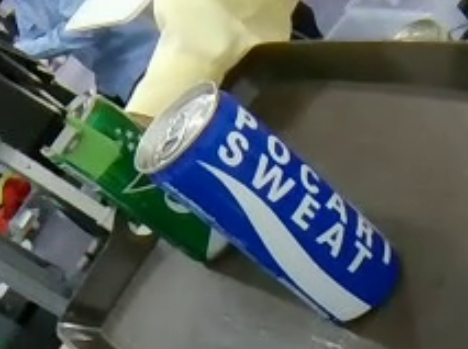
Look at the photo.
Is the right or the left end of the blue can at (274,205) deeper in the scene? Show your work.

Ends: right (383,303); left (159,113)
Axis, left to right (right, down, forward): (0.72, 0.61, 0.32)
Result: Right

